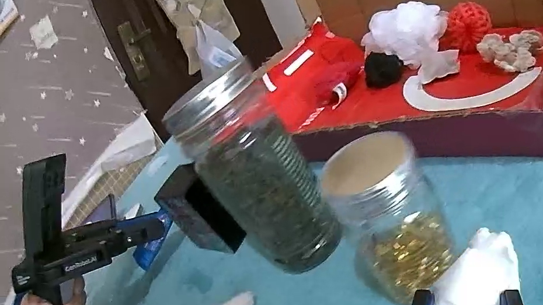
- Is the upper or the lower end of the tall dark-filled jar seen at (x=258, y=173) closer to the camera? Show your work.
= Ends: upper (x=203, y=80); lower (x=322, y=262)
Axis, lower to upper (right, down, forward): x=-0.51, y=-0.78, z=-0.36
Result: the upper end
